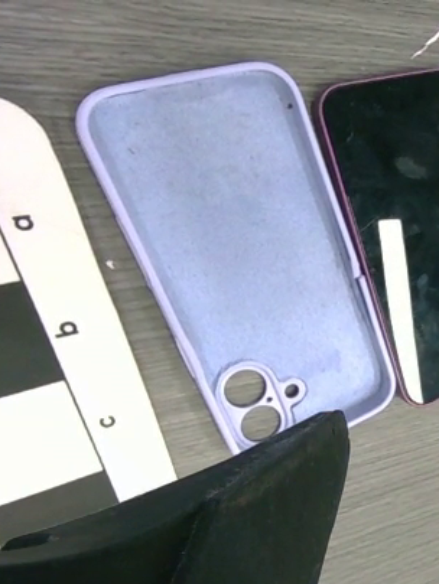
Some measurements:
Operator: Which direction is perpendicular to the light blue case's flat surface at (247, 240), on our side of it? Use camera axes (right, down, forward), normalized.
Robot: x=0.16, y=0.13, z=-0.98
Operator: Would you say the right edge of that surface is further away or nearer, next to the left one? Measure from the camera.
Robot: further away
